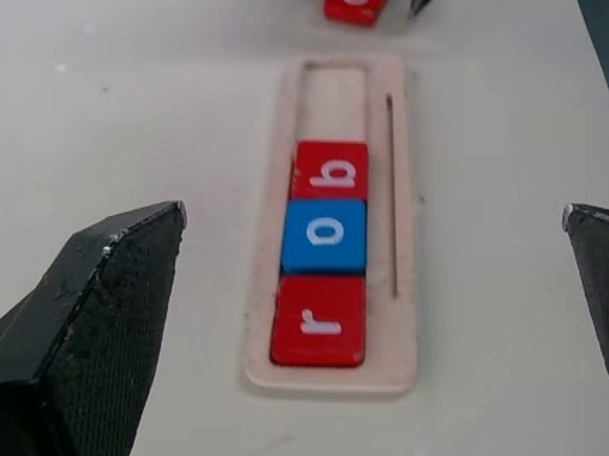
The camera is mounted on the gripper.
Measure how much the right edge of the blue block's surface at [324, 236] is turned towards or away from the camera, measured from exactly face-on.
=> 4 degrees towards the camera
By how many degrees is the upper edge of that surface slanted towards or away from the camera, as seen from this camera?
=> 32 degrees away from the camera
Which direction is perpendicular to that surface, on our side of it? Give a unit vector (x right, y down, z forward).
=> (-0.09, -0.54, -0.84)
